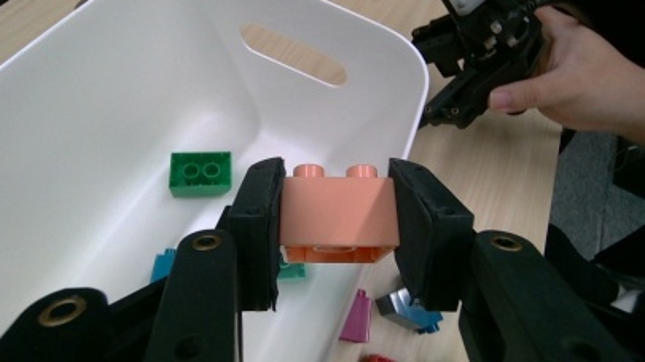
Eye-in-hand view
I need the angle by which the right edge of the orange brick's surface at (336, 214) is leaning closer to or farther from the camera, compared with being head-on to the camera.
4° farther from the camera.

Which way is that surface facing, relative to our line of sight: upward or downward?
Upward.

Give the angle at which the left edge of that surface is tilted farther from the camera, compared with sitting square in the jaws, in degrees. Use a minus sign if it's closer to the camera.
1

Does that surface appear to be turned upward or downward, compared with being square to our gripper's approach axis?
Upward.

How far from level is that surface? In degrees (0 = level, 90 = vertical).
11°.

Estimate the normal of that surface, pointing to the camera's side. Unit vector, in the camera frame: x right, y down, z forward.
(0.03, -0.32, -0.95)

